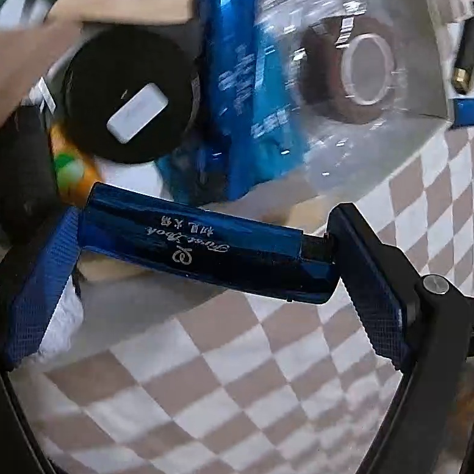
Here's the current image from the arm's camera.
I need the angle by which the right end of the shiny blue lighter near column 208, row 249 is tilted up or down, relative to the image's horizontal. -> Down by 15°.
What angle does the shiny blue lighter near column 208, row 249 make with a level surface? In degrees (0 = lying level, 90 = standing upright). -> 33°.
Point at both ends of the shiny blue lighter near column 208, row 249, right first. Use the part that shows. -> column 338, row 277 and column 79, row 209
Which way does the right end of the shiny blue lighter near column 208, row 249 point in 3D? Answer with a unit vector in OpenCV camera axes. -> [0.97, 0.24, 0.00]
